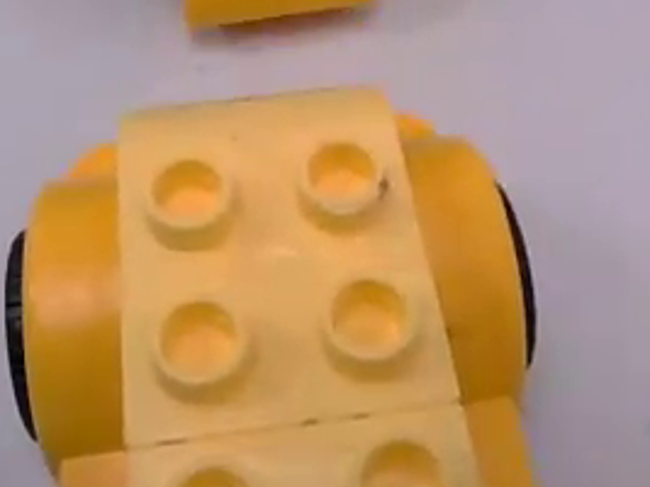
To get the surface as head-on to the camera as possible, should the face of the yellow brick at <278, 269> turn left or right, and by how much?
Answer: turn it right by 2°
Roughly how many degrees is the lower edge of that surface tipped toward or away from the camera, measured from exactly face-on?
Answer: toward by 29°
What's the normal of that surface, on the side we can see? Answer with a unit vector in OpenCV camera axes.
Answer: [0.01, -0.51, -0.86]
